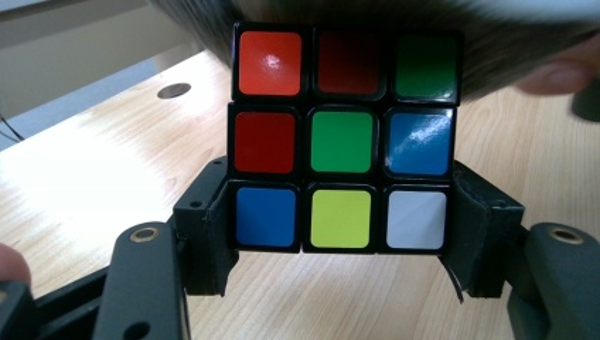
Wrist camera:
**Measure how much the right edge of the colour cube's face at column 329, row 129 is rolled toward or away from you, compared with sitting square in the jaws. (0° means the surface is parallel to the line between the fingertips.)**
1° toward me

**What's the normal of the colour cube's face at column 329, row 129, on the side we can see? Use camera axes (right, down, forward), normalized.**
[-0.02, 0.14, -0.99]

